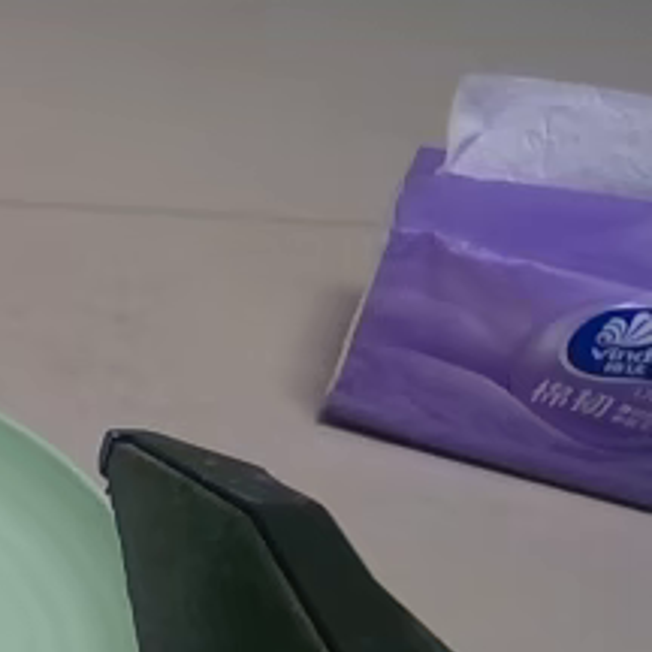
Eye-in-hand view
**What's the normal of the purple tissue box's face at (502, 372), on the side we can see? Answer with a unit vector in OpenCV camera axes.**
[-0.16, 0.35, -0.92]

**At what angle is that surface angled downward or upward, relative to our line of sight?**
22 degrees downward.

